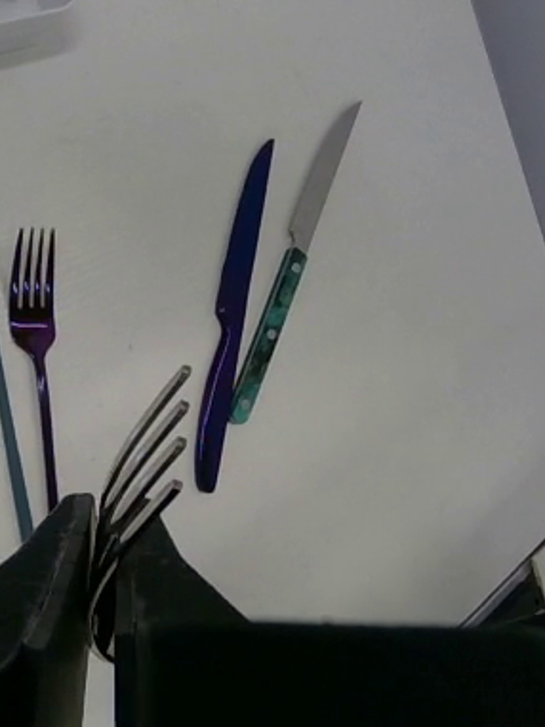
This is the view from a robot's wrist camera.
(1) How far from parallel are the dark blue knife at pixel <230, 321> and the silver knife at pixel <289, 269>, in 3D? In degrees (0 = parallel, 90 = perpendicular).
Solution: 13°
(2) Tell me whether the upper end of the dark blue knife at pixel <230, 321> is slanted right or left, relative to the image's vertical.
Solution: right
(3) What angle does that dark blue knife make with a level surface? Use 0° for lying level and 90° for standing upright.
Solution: 1°
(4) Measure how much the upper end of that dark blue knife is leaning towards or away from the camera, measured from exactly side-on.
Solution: 18° away
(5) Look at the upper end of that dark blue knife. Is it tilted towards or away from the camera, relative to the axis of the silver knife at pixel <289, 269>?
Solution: towards
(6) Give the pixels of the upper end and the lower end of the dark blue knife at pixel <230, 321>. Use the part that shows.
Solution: <261, 140> and <201, 491>
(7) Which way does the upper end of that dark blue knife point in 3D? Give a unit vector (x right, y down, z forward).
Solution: x=0.15, y=-0.96, z=0.25
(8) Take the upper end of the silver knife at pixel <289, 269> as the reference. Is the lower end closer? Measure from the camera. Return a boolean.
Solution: true
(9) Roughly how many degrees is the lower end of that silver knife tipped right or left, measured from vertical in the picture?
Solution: 19° left
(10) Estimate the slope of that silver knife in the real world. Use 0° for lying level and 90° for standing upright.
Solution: 2°
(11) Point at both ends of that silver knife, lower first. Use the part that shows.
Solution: <236, 423> and <348, 98>
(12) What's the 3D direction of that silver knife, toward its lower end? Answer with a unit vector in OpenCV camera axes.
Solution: x=-0.29, y=0.87, z=-0.40
